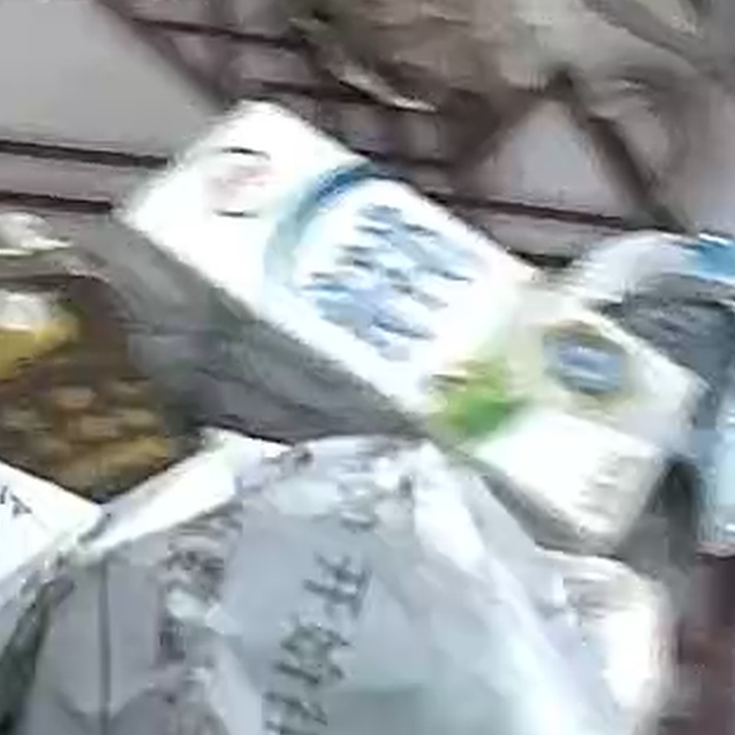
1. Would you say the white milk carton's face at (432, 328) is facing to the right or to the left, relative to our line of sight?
To the right.
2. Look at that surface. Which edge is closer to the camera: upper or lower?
The lower edge.
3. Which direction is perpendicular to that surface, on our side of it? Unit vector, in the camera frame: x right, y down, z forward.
x=0.29, y=-0.61, z=-0.73
